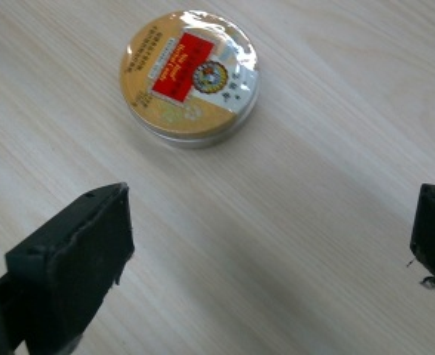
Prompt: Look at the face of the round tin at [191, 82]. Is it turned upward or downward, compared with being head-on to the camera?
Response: upward

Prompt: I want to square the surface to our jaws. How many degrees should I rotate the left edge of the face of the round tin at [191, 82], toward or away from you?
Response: 0°

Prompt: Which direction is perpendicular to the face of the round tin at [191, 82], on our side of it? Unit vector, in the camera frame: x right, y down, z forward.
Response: [-0.07, -0.25, -0.97]

